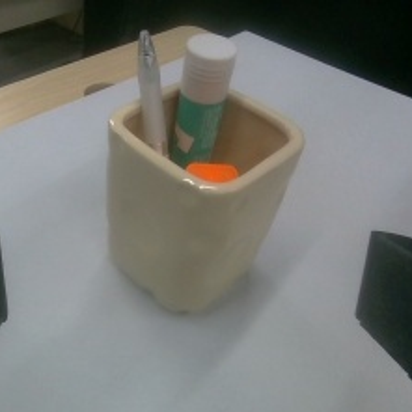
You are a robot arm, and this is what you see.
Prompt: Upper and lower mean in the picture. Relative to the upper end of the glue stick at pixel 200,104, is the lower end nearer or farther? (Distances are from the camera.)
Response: farther

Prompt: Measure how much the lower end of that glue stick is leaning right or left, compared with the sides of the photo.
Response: 12 degrees left

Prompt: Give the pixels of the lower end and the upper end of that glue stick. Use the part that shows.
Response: 187,168 and 215,34

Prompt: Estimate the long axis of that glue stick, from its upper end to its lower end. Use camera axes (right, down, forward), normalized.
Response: x=-0.18, y=0.65, z=0.73

